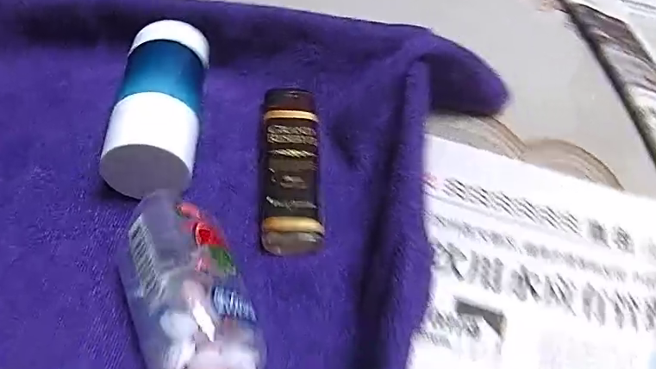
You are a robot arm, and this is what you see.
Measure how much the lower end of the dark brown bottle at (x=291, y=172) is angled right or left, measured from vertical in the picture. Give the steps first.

Ends: lower (x=292, y=255); upper (x=289, y=88)
Result: 1 degree right.

